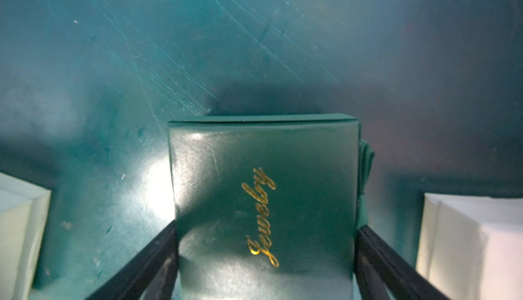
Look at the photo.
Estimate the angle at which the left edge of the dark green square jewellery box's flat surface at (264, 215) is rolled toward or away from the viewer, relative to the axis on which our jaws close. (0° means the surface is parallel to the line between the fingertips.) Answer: Away from the viewer by 2°.
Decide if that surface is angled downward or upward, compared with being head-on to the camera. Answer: Downward.
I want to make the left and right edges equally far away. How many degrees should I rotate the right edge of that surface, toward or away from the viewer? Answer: Turn it away from the viewer by 1°.
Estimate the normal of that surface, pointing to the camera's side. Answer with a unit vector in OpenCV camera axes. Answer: [-0.03, 0.24, -0.97]
